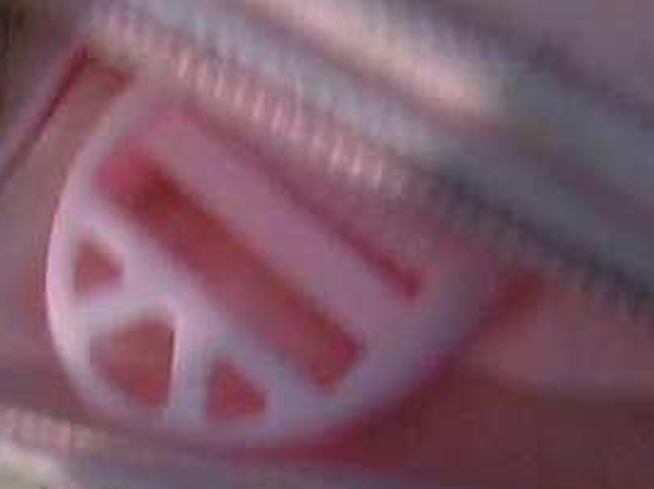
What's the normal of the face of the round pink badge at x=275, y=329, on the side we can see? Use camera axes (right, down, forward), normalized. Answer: (-0.23, -0.09, -0.97)
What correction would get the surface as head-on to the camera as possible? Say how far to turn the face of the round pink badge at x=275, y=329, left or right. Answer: turn it right by 16°
